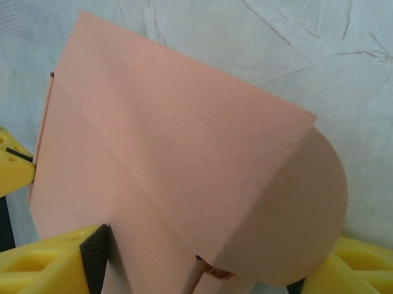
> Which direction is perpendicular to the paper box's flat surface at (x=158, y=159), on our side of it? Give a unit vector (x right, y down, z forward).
x=-0.66, y=-0.03, z=-0.75
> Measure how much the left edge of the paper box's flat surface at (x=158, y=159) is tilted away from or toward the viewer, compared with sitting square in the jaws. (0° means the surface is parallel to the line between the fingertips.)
42 degrees away.
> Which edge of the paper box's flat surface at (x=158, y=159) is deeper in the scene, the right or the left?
Left.
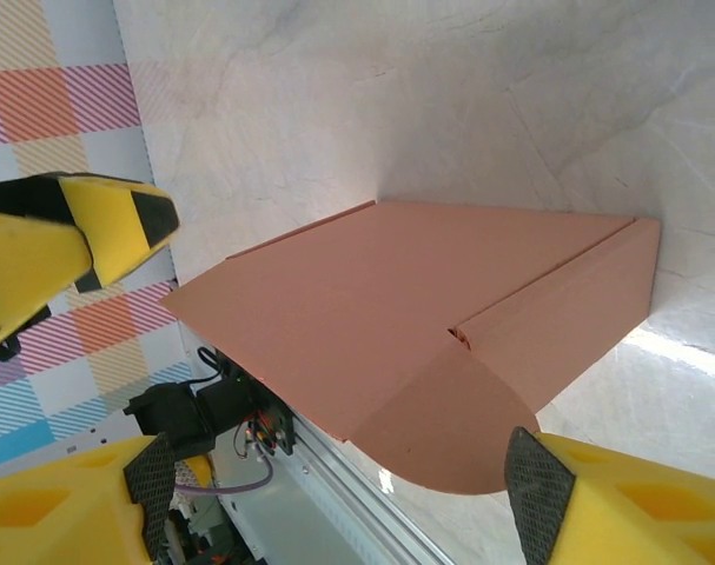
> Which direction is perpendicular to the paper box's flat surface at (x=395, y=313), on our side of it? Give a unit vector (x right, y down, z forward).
x=-0.21, y=-0.90, z=-0.39
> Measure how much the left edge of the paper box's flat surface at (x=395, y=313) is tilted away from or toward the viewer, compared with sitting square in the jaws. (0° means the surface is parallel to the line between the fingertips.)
12 degrees away.
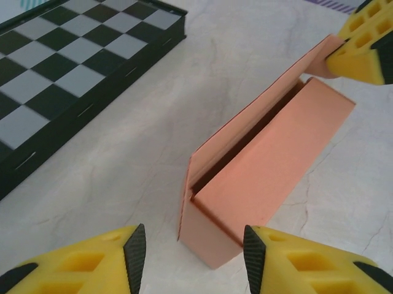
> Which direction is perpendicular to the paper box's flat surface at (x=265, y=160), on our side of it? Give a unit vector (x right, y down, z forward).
x=0.14, y=-0.45, z=-0.88
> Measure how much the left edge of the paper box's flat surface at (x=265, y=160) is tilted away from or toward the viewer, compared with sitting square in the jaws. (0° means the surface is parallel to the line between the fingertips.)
8 degrees toward.
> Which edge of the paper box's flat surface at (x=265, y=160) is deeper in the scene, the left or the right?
Right.
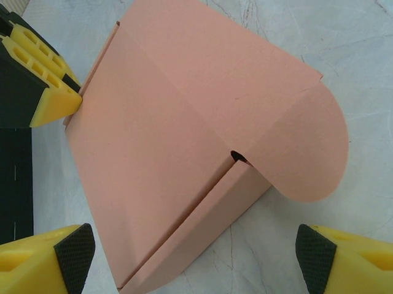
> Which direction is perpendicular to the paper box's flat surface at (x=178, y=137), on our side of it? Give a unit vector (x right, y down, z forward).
x=-0.63, y=-0.15, z=-0.76
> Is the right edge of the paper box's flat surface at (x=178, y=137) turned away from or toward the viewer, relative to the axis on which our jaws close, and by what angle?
40 degrees toward.
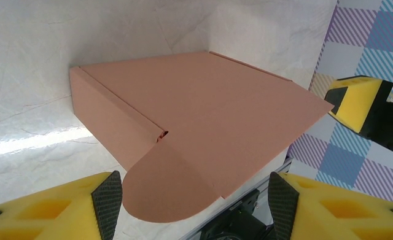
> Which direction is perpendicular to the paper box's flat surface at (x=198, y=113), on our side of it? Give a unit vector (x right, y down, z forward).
x=0.16, y=-0.84, z=-0.53
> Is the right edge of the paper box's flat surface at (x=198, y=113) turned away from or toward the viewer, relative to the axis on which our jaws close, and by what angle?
9 degrees away.
